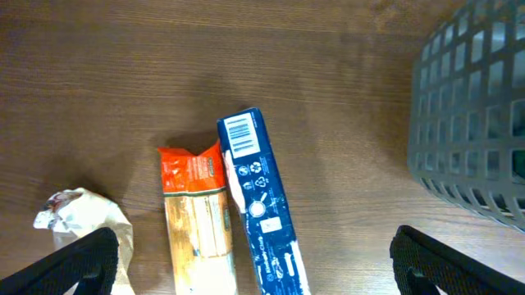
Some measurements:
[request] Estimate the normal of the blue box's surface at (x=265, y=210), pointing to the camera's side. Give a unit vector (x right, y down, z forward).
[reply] (0.00, -0.01, -1.00)
